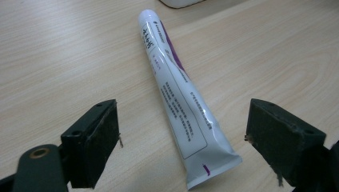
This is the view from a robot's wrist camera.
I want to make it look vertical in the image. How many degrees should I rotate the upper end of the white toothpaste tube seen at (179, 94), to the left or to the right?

turn it to the right by 23°

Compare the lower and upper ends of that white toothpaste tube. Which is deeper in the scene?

the upper end

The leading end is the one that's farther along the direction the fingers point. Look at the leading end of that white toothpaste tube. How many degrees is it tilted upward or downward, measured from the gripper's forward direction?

upward by 41°

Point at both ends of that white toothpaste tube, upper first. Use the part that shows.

(144, 10) and (215, 178)

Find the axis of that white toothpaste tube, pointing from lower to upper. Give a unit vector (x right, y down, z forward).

[-0.31, -0.81, 0.50]

